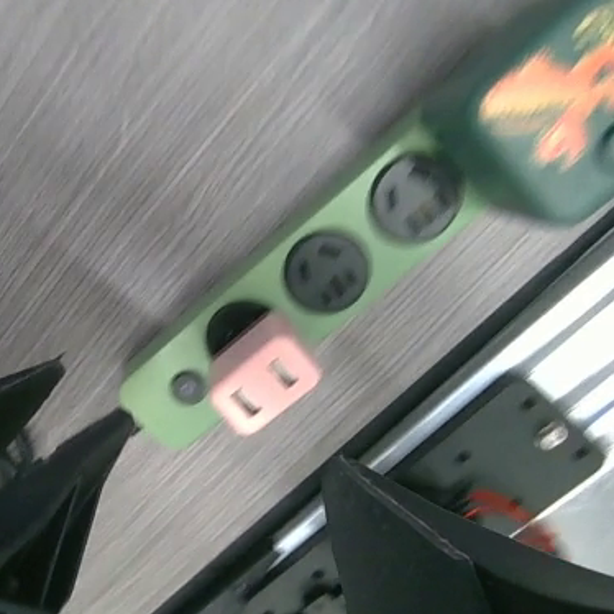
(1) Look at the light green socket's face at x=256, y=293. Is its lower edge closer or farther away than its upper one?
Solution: Farther away
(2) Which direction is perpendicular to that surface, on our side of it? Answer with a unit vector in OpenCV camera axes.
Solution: x=0.11, y=0.24, z=-0.97
